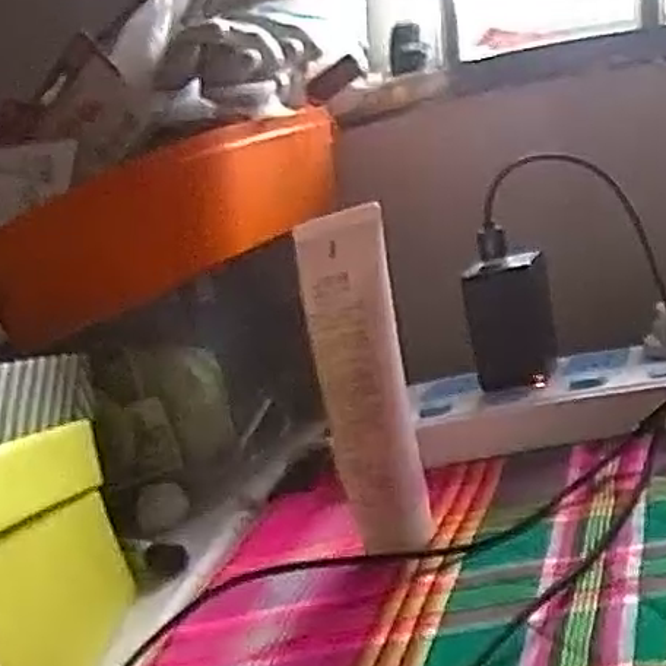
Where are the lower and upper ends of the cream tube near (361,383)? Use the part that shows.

(395,555) and (339,211)

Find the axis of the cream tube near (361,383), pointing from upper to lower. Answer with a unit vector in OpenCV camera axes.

[0.21, 0.97, 0.09]

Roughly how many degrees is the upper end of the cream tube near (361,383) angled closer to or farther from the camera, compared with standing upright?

farther by 5 degrees

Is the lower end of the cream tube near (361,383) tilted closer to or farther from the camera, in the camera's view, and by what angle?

farther by 9 degrees

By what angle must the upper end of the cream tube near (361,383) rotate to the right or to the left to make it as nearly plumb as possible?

turn it left by 4 degrees

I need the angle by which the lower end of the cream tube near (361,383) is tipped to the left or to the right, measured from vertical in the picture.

right by 9 degrees

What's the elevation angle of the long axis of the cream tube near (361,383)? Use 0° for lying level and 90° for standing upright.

84 degrees

